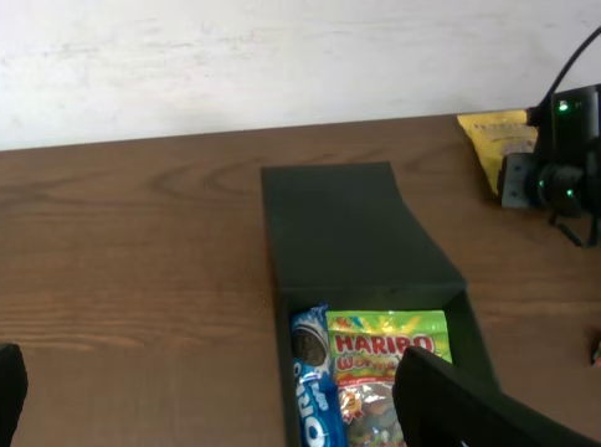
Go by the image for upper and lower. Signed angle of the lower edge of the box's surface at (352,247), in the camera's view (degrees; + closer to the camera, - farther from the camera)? 54
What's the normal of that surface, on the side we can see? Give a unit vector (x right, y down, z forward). x=0.06, y=-0.84, z=-0.55
